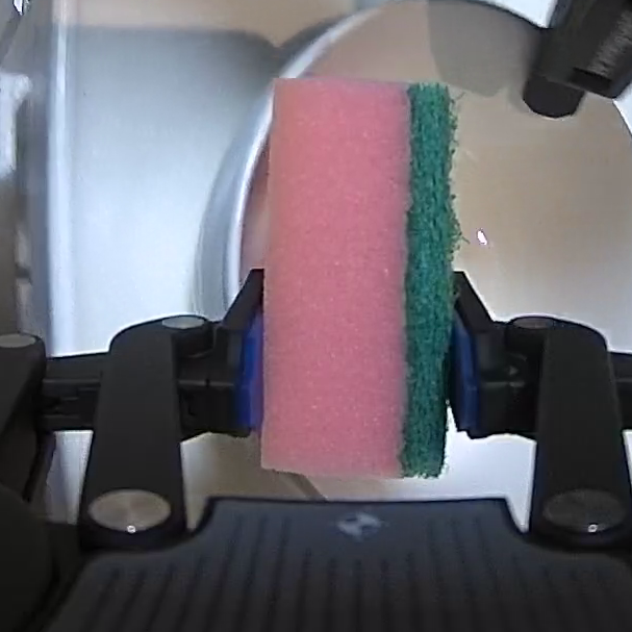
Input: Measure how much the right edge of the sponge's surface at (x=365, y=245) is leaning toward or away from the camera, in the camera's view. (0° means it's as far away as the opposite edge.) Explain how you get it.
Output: Normal (right, down, forward): x=-0.11, y=0.10, z=-0.99
Result: toward by 3 deg
